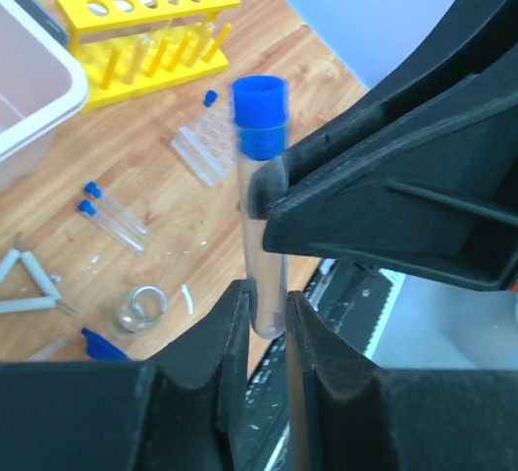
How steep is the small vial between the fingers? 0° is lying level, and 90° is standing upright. 48°
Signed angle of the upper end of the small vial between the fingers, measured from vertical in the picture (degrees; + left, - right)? 2
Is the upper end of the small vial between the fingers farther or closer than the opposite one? Closer
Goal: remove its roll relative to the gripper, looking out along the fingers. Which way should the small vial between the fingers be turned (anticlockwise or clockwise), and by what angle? Turn it clockwise by 2°
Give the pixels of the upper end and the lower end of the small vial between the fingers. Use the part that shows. (256, 76) and (266, 338)
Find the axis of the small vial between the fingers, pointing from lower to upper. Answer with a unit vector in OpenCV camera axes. x=-0.04, y=-0.78, z=-0.63
